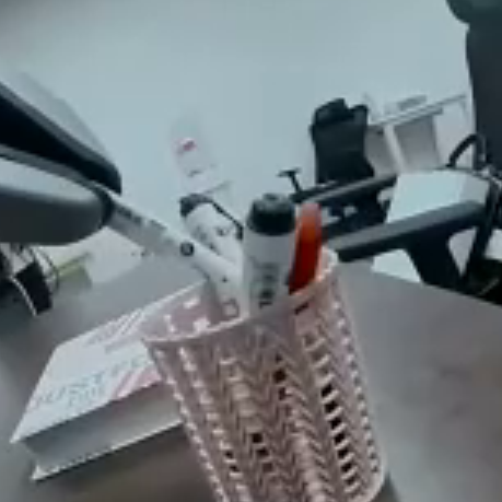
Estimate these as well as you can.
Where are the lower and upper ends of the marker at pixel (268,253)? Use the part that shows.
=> (260,311) and (276,194)
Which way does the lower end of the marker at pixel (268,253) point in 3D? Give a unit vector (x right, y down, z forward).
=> (-0.10, 0.86, 0.49)
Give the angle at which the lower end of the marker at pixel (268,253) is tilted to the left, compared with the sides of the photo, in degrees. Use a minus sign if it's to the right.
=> 8
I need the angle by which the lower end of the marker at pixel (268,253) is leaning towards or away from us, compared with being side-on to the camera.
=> 30° away
